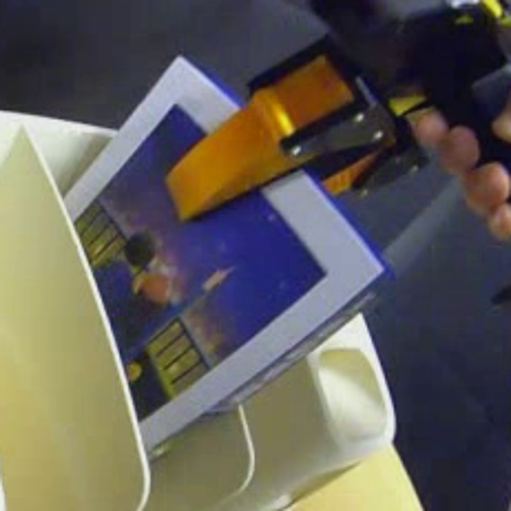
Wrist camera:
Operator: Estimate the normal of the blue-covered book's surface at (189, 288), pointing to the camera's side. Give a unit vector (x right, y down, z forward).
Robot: (-0.54, -0.12, -0.83)
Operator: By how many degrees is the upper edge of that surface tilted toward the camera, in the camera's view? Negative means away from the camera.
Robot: -6
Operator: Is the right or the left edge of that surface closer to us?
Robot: The right edge.
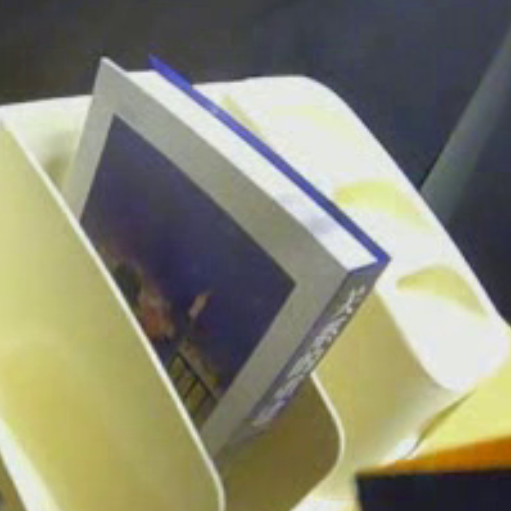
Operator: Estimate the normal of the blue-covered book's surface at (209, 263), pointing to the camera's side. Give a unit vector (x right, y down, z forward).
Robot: (-0.66, 0.17, -0.73)
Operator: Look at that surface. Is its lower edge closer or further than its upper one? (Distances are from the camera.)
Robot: Further.
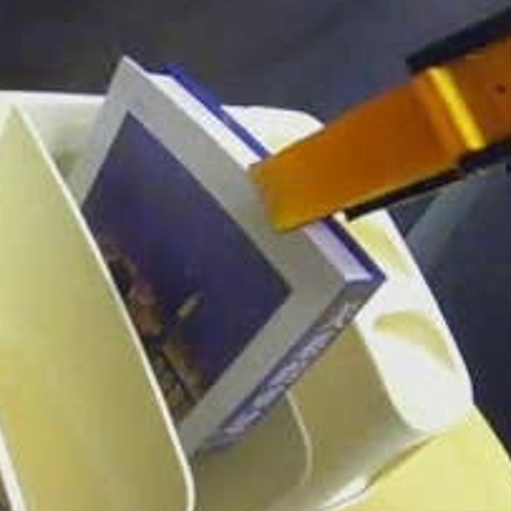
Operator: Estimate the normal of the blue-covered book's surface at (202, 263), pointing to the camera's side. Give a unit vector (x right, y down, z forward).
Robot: (-0.64, 0.04, -0.77)
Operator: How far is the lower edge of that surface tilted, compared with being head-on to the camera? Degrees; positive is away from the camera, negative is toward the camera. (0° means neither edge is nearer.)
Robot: 4
